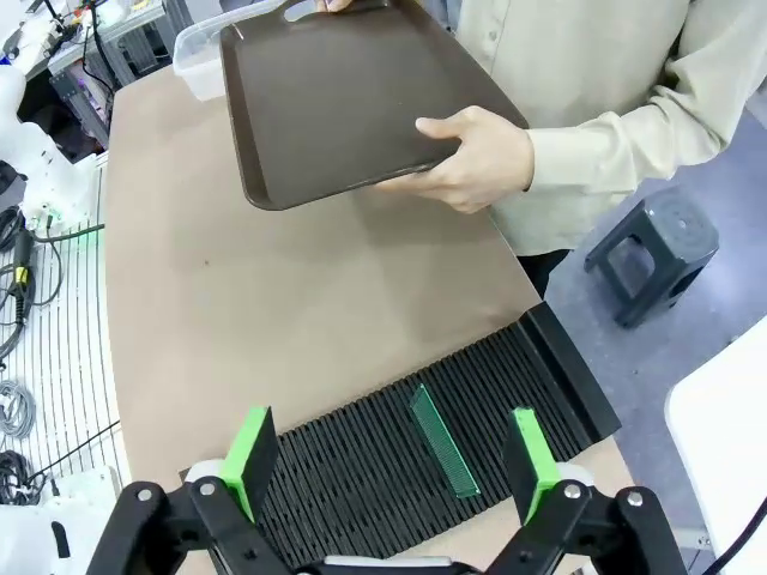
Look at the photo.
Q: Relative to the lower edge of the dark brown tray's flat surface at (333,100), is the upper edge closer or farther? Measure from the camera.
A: Farther
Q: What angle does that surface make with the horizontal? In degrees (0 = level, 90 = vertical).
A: 2 degrees
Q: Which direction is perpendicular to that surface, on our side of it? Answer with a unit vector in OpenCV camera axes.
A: [-0.04, -0.44, -0.89]
